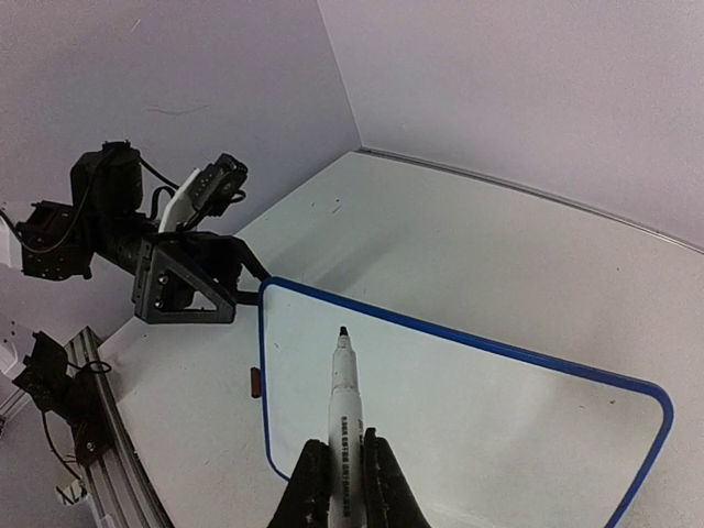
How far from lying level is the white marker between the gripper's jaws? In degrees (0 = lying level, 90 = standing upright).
17°
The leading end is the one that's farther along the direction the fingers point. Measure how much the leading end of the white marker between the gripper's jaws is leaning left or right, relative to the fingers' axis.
1° left
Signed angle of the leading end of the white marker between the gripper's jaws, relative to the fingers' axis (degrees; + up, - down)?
-3
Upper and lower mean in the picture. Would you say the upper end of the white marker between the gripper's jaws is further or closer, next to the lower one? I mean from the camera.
Further
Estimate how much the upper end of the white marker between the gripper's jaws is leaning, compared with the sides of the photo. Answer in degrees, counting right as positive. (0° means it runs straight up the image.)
-1
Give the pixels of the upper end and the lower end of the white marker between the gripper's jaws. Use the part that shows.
(343,327) and (348,527)
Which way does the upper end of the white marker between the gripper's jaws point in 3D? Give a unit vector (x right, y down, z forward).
(-0.03, -0.40, 0.92)
